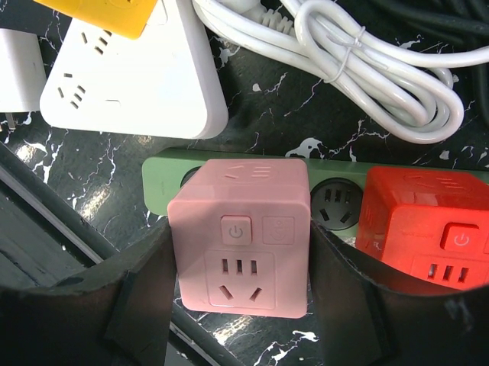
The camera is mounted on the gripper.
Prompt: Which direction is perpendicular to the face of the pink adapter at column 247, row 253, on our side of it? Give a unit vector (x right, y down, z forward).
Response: [-0.13, 0.34, -0.93]

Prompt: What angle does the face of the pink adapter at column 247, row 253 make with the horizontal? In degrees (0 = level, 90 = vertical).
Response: 4°

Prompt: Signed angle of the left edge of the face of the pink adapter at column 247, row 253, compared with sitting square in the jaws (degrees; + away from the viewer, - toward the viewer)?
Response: 7

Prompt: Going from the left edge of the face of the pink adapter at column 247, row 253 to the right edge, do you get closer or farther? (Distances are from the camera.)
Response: Closer

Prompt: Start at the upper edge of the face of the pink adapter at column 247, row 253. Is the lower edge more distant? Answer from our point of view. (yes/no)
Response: Yes

